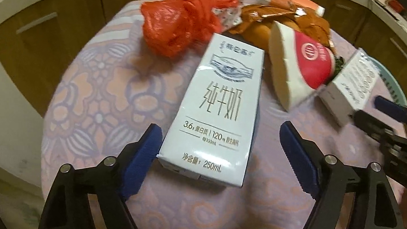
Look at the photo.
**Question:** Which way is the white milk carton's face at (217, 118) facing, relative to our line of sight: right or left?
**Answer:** Right.

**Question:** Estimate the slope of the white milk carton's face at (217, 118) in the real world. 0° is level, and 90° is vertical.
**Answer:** 1 degree.

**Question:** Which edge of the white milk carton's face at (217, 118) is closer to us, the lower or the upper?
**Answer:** Lower.

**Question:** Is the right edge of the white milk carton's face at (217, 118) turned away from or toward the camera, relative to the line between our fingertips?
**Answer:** Away.

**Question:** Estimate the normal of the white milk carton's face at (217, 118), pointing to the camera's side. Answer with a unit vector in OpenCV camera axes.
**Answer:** (0.11, -0.44, -0.89)

